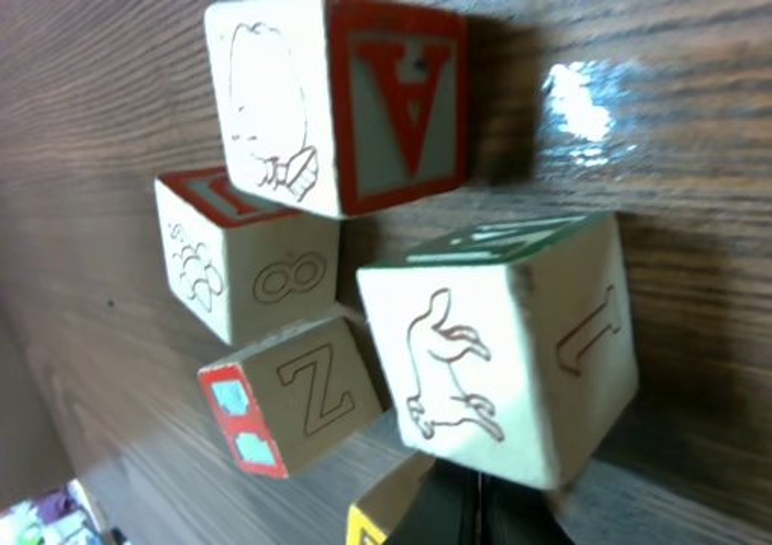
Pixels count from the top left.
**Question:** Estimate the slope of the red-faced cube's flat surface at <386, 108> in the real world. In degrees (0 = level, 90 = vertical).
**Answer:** 90°

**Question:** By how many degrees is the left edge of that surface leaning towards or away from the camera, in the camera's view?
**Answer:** towards by 43°

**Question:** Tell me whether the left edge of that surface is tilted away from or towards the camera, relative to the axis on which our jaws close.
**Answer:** towards

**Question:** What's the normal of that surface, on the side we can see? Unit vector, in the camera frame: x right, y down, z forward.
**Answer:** x=0.68, y=0.27, z=-0.68

